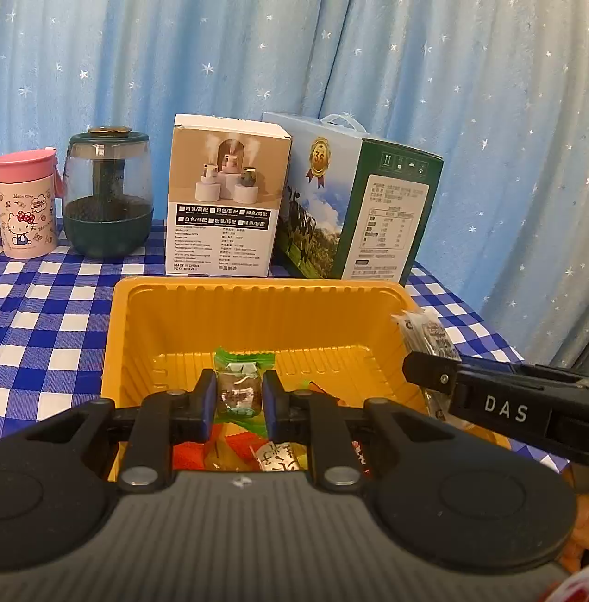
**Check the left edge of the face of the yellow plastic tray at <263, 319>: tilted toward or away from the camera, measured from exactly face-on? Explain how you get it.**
Normal (right, down, forward): x=0.34, y=0.43, z=-0.84
Result: Toward

